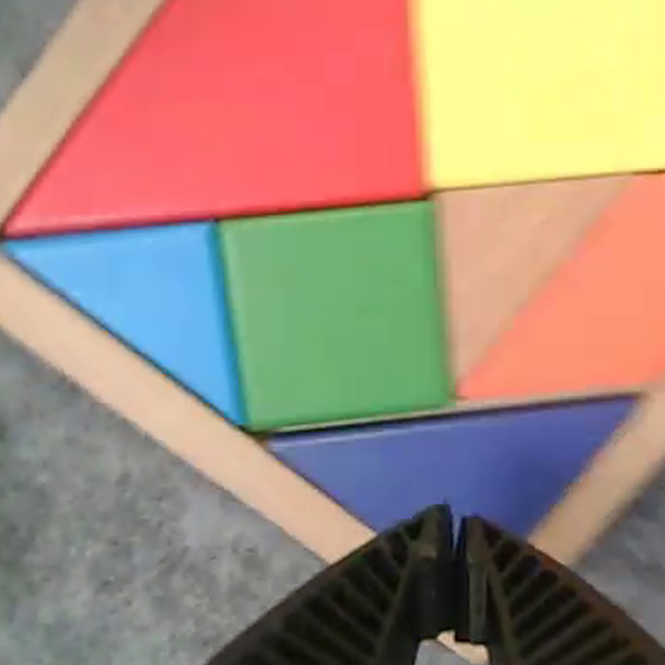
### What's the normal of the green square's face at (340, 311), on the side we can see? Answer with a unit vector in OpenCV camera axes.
x=-0.14, y=0.13, z=-0.98

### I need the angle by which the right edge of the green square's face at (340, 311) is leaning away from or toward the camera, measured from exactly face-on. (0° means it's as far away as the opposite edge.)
8° toward

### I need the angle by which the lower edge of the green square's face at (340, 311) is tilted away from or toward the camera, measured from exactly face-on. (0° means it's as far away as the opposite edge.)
6° away

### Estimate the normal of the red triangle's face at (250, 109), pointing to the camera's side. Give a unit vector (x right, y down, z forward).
x=-0.13, y=0.11, z=-0.99

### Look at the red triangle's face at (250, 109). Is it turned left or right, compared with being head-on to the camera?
left

